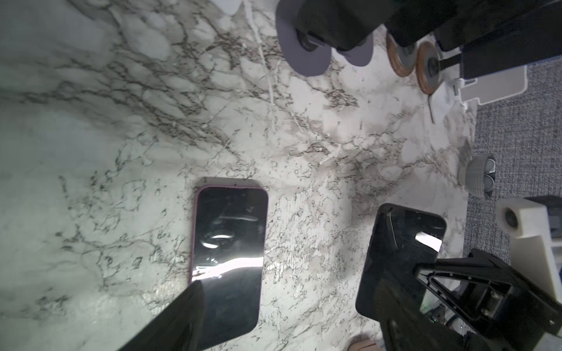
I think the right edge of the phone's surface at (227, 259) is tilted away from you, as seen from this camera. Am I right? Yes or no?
Yes
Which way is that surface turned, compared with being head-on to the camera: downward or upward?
Down
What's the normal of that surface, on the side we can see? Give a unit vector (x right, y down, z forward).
(0.52, 0.07, -0.85)
